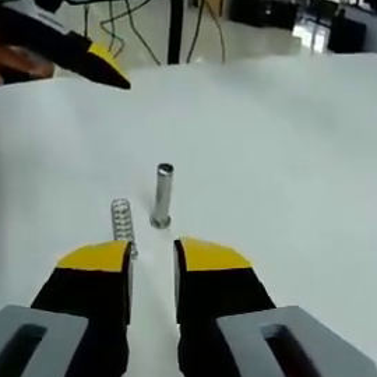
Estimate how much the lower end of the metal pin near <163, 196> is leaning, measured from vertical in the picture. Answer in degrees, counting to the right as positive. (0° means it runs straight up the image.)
-7
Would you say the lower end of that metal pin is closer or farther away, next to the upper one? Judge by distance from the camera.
Farther away
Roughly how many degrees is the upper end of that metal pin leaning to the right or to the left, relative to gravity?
2° right
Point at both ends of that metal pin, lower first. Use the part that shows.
<158, 228> and <167, 163>
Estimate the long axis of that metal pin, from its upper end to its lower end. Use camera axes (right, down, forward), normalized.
x=-0.14, y=0.70, z=0.70
